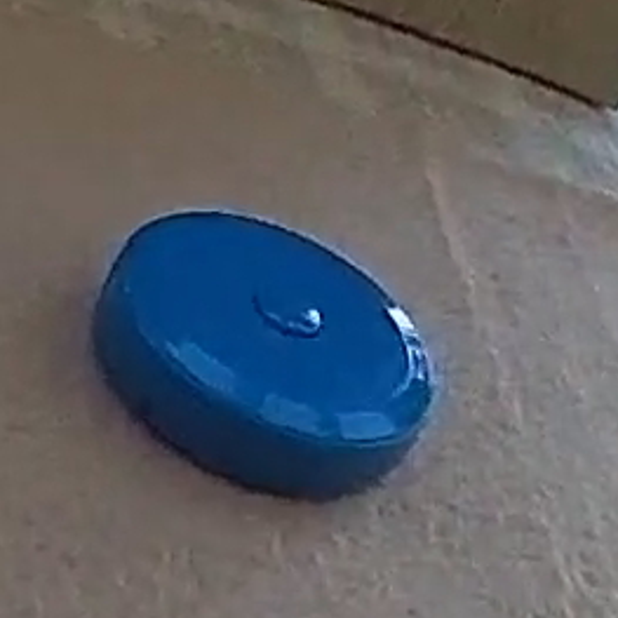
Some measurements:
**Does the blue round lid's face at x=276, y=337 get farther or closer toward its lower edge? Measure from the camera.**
closer

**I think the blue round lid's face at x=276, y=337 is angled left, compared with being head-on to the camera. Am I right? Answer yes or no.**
no

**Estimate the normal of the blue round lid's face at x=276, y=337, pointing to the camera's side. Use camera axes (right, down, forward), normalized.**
(0.42, -0.72, -0.56)

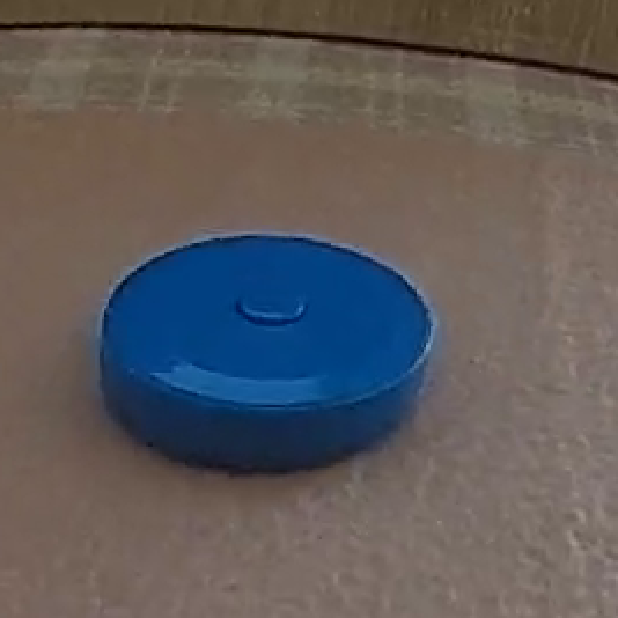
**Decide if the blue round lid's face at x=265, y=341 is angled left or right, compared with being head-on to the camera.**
right

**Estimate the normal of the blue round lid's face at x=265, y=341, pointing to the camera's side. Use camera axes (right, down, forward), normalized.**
(0.11, -0.82, -0.56)

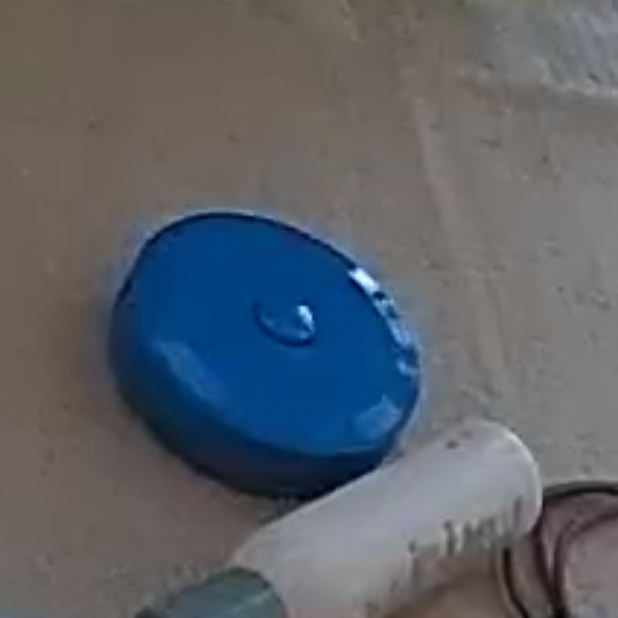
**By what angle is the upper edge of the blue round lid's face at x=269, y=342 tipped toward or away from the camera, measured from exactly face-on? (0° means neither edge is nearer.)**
43° away from the camera

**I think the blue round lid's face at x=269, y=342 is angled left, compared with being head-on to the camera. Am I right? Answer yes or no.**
no

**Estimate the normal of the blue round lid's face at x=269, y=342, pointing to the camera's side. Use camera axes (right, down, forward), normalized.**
(0.39, -0.65, -0.65)

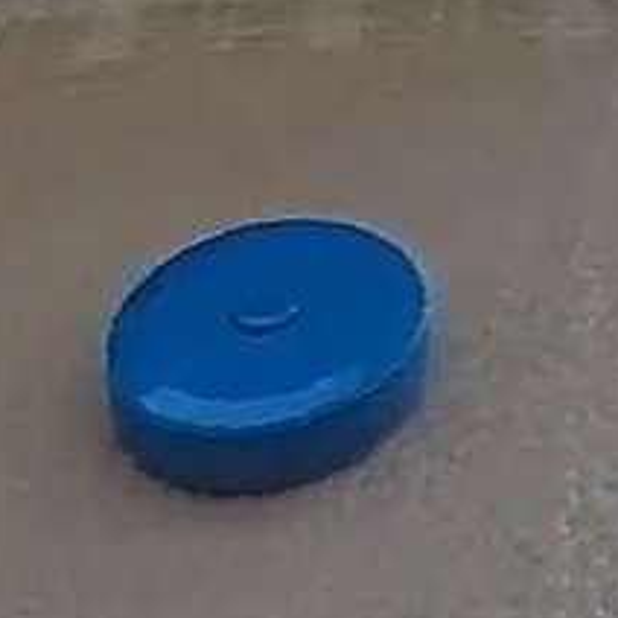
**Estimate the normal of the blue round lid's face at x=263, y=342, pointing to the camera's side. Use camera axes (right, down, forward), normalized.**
(-0.09, -0.78, -0.63)

